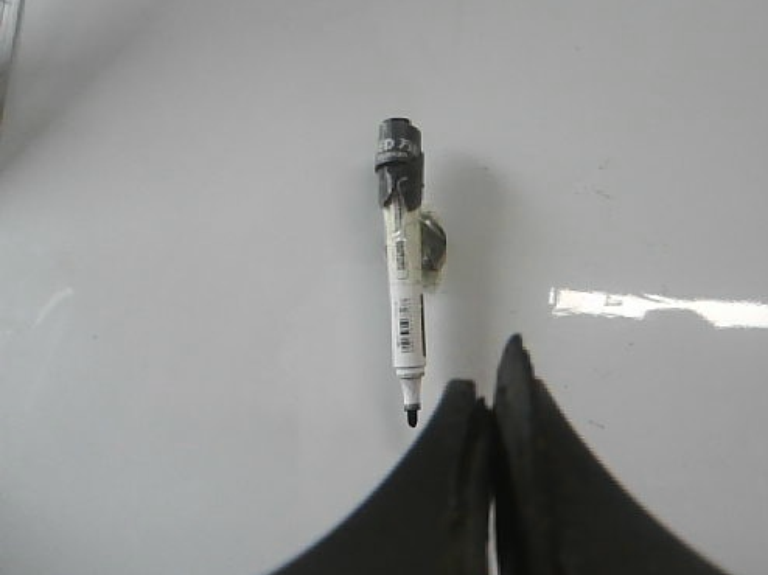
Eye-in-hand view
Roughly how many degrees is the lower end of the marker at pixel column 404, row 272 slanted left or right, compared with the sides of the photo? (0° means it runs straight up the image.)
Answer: right by 3 deg
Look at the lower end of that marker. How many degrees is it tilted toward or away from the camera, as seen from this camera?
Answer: toward the camera by 2 deg
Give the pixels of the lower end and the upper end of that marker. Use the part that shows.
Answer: column 412, row 426 and column 396, row 118
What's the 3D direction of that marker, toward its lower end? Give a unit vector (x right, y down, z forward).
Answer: x=0.06, y=1.00, z=-0.01
